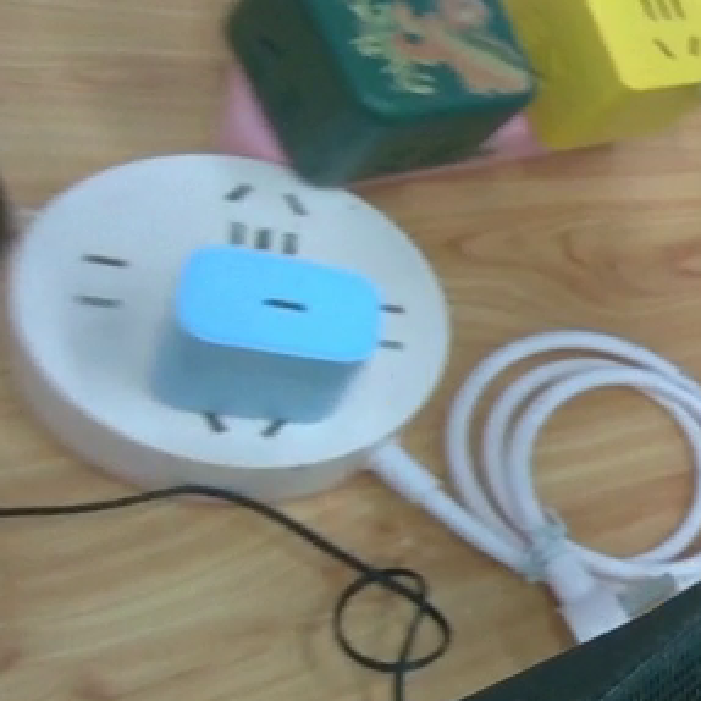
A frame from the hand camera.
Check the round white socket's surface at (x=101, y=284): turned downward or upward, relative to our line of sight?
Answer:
upward
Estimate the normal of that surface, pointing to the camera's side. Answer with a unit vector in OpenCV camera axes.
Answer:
x=0.20, y=-0.44, z=-0.88
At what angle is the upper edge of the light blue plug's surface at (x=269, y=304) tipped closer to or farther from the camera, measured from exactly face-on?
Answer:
27° farther from the camera
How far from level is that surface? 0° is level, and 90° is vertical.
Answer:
2°
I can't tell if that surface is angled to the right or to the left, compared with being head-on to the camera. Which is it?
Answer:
to the right
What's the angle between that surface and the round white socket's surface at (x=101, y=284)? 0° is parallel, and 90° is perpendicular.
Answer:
2°
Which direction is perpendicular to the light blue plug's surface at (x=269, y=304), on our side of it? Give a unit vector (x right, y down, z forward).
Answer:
x=0.22, y=-0.41, z=-0.88
